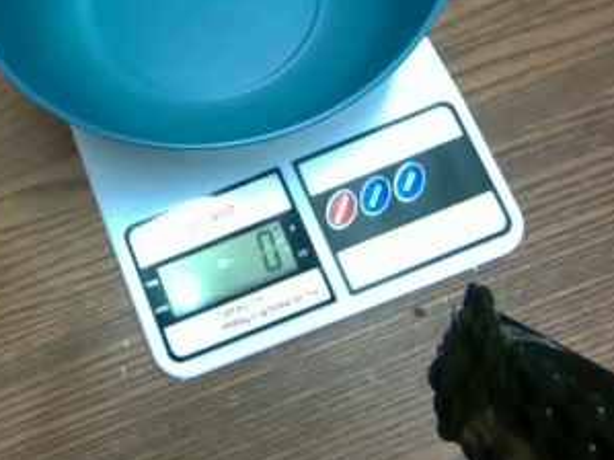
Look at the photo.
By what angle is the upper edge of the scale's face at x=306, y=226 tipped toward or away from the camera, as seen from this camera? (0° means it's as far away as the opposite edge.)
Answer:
3° away
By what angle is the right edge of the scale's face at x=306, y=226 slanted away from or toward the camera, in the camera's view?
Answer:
7° away
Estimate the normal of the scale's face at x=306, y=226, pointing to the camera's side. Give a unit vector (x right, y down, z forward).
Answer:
x=0.12, y=-0.04, z=-0.99
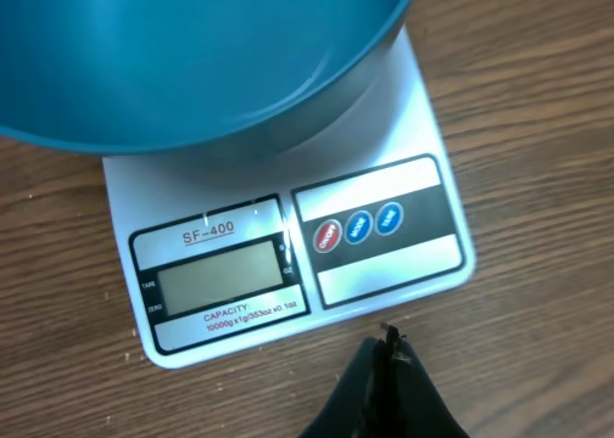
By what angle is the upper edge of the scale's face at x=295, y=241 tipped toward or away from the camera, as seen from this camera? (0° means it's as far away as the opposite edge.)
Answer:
2° away
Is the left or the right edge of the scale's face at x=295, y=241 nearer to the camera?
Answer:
right
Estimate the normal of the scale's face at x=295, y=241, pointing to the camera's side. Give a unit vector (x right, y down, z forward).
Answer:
x=-0.15, y=-0.09, z=-0.98
